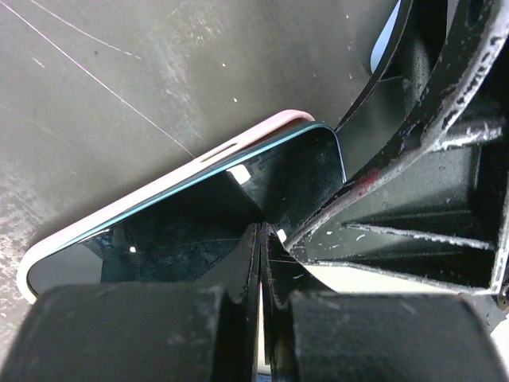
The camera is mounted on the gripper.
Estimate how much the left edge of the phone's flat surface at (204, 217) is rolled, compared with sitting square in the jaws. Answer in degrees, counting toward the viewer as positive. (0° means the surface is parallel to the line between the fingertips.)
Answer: 21
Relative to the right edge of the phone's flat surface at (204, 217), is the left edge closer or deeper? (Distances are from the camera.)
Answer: Closer.
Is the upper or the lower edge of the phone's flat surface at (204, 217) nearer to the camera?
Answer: Upper.
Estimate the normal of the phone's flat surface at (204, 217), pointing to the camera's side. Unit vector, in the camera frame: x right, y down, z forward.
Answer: [0.33, 0.34, -0.88]
